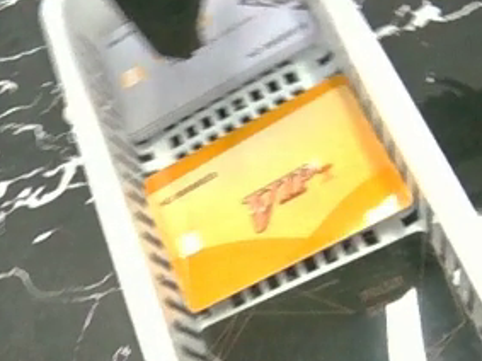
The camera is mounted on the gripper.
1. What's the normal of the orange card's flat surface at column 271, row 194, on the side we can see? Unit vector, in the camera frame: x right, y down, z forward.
x=-0.33, y=-0.39, z=-0.86
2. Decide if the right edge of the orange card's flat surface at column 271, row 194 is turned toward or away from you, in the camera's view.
toward
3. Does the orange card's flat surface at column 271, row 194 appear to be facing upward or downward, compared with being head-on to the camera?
up
